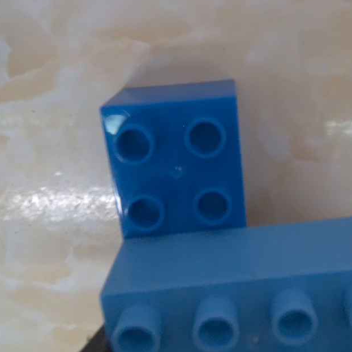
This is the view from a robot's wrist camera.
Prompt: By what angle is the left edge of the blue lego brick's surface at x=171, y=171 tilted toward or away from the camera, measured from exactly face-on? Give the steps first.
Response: Normal (right, down, forward): [-0.09, 0.44, -0.89]
Result: Away from the camera by 7 degrees.

